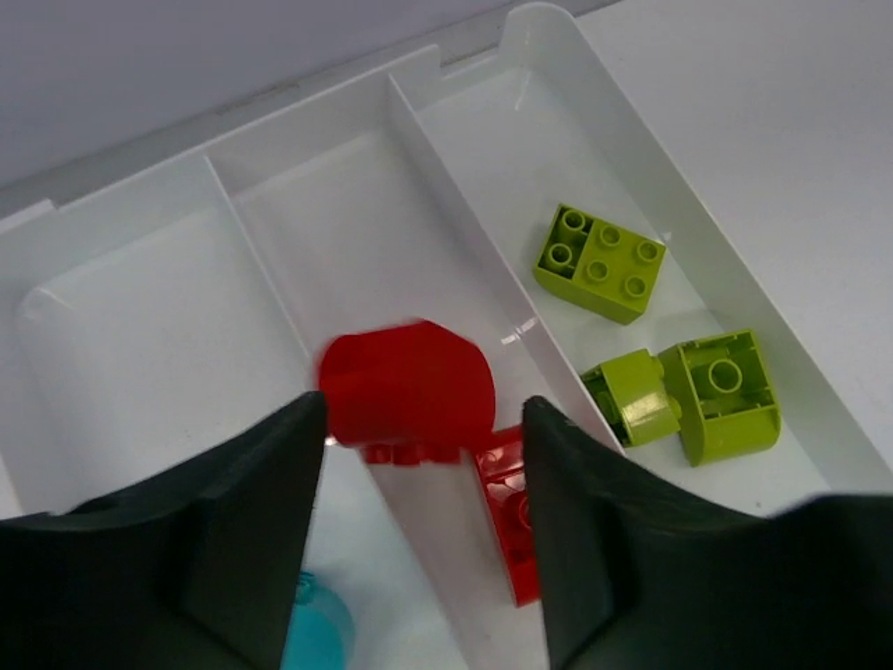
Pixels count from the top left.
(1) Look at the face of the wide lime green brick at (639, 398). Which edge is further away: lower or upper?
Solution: upper
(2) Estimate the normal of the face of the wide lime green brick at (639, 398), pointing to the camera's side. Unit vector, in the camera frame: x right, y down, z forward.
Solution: [0.05, -0.28, -0.96]
